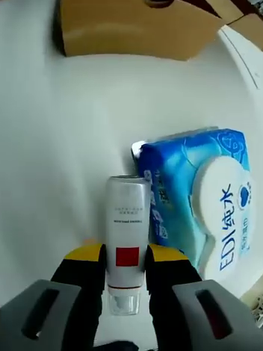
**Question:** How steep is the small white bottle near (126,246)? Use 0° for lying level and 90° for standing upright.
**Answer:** 4 degrees.

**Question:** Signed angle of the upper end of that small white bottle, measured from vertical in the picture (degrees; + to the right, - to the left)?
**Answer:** 3

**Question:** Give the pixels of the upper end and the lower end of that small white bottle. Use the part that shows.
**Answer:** (129,176) and (122,315)

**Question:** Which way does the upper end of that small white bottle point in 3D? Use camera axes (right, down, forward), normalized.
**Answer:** [0.03, -1.00, 0.05]

